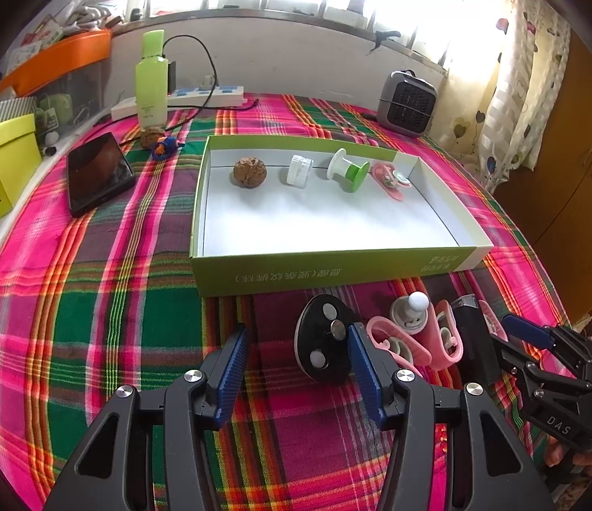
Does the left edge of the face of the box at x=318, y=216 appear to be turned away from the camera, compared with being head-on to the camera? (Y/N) N
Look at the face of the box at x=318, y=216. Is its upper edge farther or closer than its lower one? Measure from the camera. farther
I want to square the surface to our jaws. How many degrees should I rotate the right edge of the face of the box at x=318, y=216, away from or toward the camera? turn it 10° toward the camera
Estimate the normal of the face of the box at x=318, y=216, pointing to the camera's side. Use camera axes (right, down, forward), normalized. [0.17, -0.62, -0.77]
